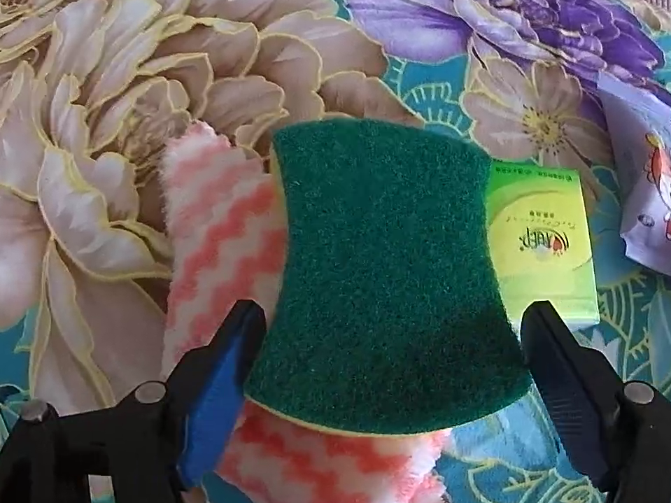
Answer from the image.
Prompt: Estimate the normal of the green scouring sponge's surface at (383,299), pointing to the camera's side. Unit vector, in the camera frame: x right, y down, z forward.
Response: (0.03, -0.49, -0.87)

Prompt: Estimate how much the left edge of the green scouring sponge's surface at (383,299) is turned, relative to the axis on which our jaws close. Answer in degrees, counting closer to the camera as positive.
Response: 7

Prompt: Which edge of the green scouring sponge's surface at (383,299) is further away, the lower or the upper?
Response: upper

